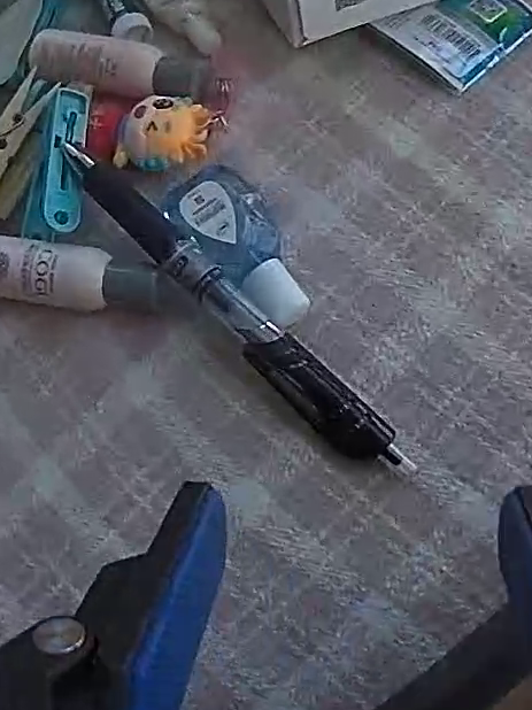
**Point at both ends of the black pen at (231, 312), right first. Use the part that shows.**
(405, 479) and (64, 140)

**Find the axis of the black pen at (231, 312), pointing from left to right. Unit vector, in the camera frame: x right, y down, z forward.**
[0.71, 0.69, -0.14]

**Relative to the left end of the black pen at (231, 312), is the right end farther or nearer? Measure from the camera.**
nearer

